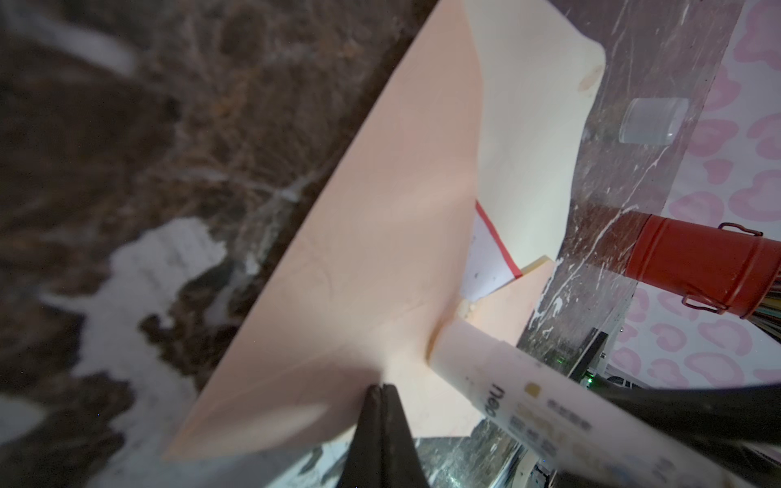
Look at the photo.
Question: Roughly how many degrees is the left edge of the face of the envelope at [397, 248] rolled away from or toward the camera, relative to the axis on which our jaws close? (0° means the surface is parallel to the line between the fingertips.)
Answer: 37 deg toward

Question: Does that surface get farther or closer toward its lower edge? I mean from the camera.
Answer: farther

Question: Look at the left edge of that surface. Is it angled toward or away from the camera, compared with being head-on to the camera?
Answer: toward

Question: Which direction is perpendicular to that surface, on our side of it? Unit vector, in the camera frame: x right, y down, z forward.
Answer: (0.63, 0.32, -0.70)

